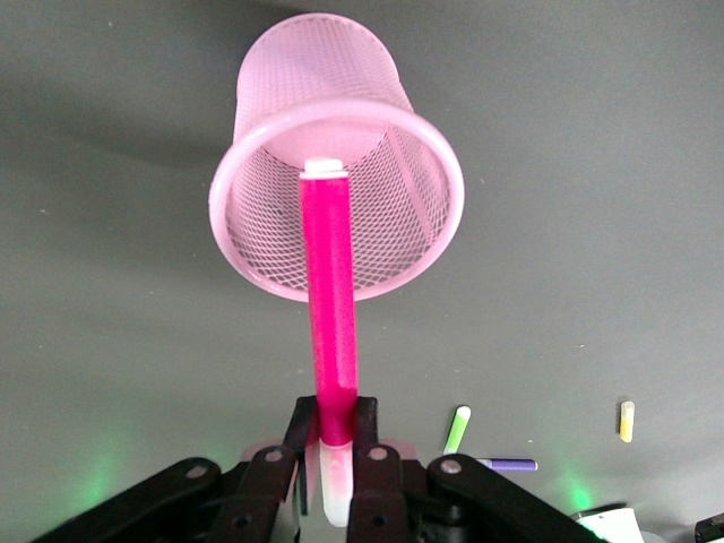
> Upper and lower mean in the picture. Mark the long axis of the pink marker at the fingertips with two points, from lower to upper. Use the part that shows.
(339, 525) and (325, 158)
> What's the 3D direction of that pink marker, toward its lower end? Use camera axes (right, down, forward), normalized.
[0.01, 0.94, 0.35]
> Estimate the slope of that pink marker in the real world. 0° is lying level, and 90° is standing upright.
25°.
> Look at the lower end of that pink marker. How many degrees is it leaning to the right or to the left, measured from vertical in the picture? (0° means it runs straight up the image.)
Right by 2°.
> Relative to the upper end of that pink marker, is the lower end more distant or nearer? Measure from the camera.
More distant.
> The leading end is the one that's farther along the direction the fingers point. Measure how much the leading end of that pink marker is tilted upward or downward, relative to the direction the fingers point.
Down by 74°.
